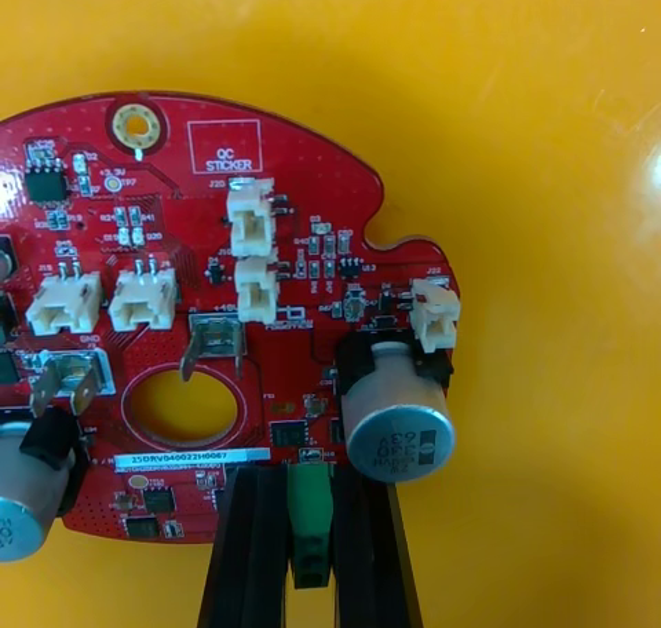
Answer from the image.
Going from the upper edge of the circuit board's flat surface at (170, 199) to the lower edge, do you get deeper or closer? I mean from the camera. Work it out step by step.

Normal (right, down, forward): (0.07, 0.59, -0.81)
Result: Deeper.

